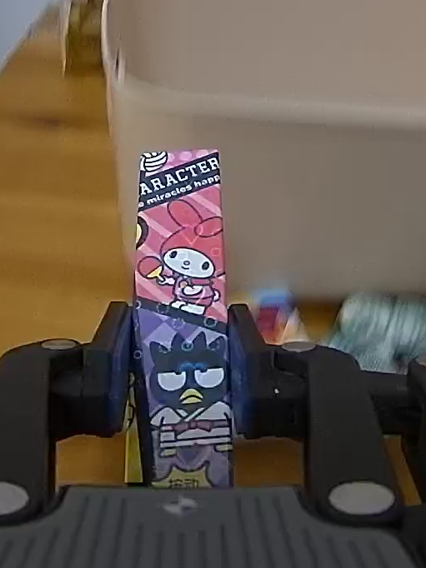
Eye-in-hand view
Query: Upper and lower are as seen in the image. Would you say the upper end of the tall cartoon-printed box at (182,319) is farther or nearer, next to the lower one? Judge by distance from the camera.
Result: farther
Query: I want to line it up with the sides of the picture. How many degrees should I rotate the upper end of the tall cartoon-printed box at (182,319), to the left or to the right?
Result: 0 degrees
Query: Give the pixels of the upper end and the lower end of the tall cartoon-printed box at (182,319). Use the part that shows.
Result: (183,150) and (181,486)
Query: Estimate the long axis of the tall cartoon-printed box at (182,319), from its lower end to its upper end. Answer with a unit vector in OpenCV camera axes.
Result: [-0.02, -0.92, 0.39]
